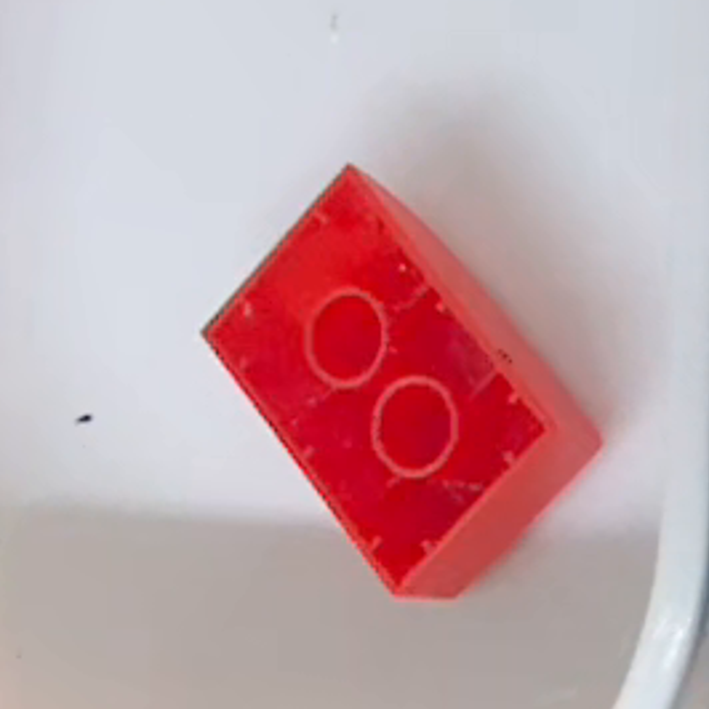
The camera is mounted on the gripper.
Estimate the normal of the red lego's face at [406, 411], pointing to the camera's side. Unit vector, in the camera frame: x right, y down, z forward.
(-0.46, -0.12, -0.88)
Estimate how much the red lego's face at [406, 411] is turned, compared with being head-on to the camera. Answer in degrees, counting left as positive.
26
